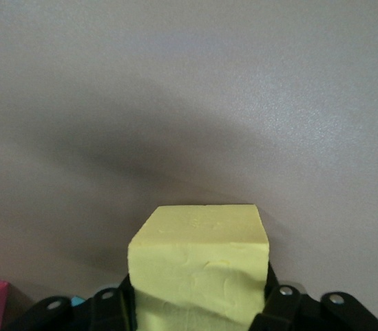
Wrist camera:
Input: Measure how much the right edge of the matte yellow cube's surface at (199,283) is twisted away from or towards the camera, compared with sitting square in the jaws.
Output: 0 deg
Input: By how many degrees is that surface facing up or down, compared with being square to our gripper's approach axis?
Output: down by 1 deg
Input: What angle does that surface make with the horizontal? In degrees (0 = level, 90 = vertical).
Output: 2 deg
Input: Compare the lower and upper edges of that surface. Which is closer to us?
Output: upper
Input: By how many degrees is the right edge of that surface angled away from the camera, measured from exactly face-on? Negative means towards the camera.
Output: -4
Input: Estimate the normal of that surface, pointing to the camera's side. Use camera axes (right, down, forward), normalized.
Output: [-0.11, 0.13, -0.99]
